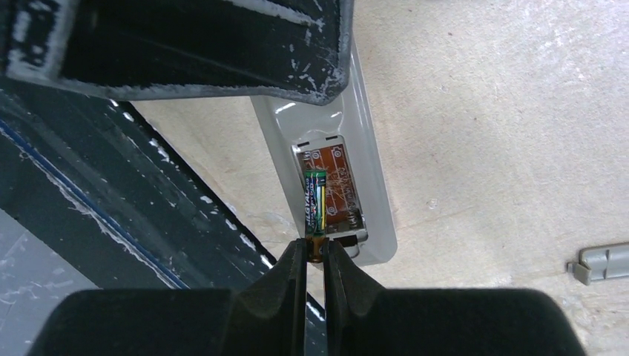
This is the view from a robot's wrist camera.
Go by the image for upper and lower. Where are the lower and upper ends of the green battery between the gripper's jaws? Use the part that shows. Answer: (316,236) and (315,170)
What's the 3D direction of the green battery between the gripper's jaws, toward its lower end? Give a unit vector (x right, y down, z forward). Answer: [0.01, 0.99, 0.13]
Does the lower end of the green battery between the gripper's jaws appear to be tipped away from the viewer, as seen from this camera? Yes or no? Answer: Yes.
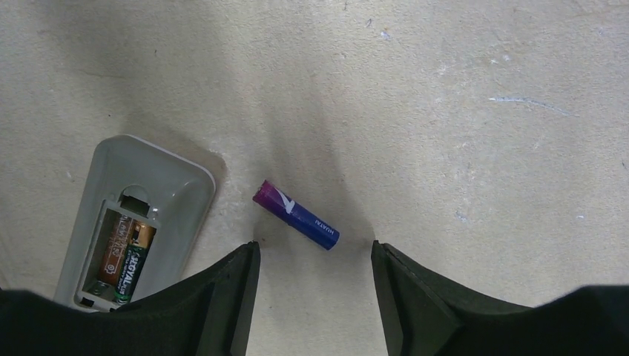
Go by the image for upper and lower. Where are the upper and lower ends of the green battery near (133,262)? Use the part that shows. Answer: (147,223) and (119,304)
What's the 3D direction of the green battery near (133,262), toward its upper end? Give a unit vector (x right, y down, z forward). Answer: [0.43, -0.86, -0.26]
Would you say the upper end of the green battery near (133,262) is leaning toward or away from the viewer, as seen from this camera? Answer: Toward the viewer.
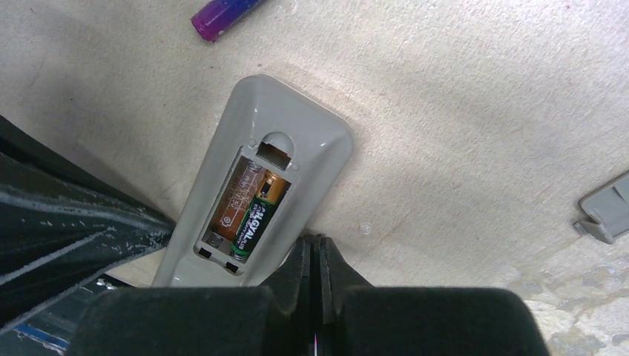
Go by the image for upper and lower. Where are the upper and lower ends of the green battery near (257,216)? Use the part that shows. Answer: (277,175) and (236,259)
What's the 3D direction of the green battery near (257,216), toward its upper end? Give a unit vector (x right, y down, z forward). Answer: [0.44, -0.82, -0.37]
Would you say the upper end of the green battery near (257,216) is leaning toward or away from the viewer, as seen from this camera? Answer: Toward the viewer.
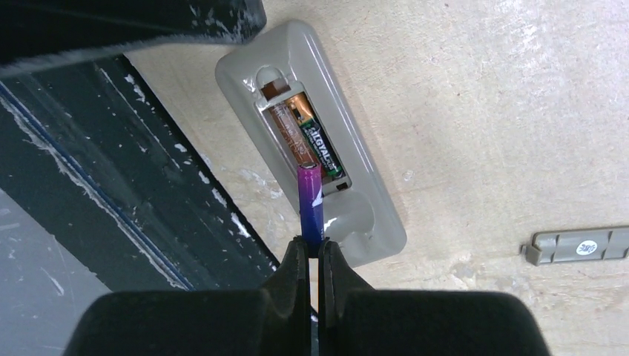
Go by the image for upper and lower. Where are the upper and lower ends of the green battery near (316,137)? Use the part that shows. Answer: (293,95) and (338,178)
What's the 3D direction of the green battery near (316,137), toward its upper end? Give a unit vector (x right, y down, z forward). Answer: [-0.47, -0.81, -0.36]
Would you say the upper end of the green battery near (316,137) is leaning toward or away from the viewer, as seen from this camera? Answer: Toward the viewer.
